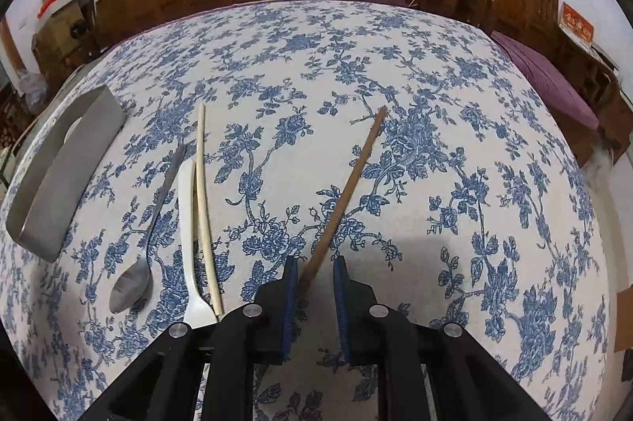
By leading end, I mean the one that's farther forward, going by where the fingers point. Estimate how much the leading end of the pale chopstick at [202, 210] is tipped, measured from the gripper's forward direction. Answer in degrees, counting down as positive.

-44

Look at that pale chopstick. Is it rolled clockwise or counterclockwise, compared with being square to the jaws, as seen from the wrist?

counterclockwise

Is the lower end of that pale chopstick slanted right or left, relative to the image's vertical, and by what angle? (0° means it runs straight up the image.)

5° right

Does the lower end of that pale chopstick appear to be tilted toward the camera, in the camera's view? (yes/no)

yes

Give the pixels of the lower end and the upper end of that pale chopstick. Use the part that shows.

[219, 317] and [201, 102]

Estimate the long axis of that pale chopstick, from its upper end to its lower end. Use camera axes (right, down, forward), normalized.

(0.32, 0.82, -0.47)

